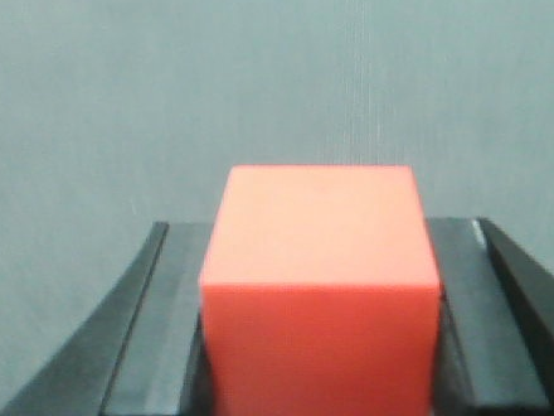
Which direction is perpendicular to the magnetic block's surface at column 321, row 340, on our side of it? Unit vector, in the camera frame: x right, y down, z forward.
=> [-0.04, 0.49, -0.87]
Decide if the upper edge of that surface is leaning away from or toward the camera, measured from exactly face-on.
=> toward the camera
